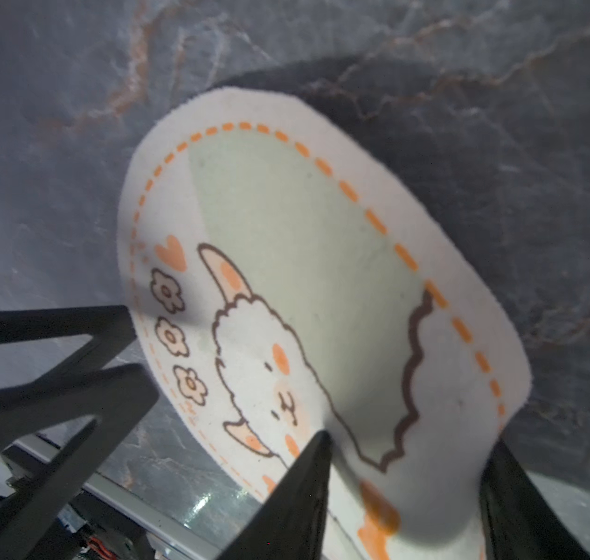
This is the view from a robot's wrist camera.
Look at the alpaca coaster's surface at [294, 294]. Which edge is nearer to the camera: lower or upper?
upper
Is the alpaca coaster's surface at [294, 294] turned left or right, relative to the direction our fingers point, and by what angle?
left by 25 degrees
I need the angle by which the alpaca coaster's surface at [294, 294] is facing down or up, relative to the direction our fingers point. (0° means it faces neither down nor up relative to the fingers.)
up by 7 degrees
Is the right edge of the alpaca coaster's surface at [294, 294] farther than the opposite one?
no
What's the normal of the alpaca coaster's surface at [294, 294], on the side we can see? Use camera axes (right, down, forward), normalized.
[-0.67, 0.31, -0.67]
